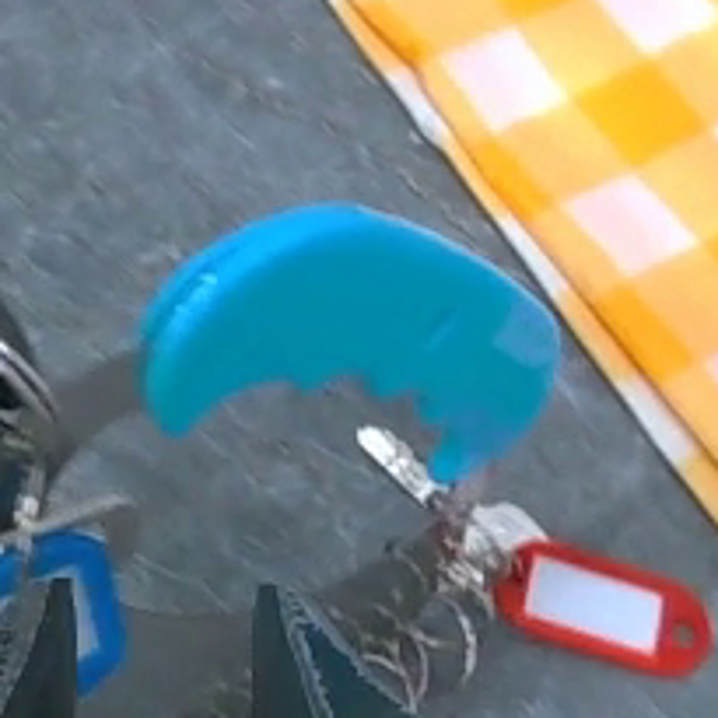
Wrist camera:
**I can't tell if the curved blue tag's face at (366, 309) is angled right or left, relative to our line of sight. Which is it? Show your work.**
Normal (right, down, forward): x=0.56, y=0.50, z=-0.67
Result: Right

